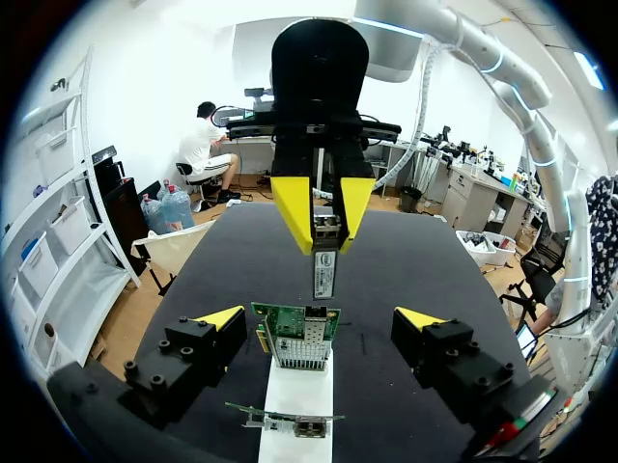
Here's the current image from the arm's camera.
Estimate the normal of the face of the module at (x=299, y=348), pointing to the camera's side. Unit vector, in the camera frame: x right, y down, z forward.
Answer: [-0.07, 0.53, -0.85]
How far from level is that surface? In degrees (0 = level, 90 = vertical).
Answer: 87 degrees
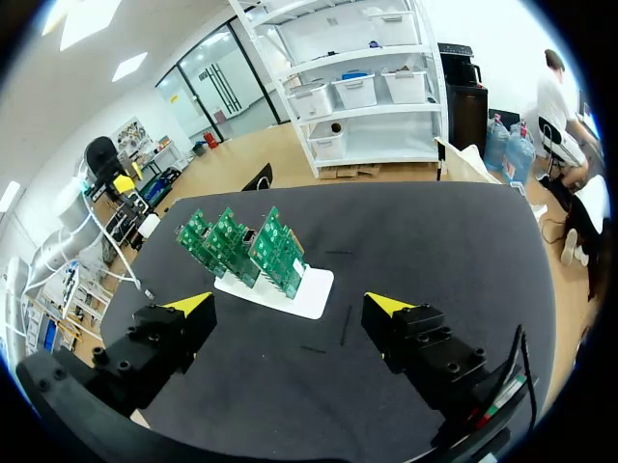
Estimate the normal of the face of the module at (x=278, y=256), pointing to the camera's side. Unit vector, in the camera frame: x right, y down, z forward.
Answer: [0.90, 0.05, -0.43]
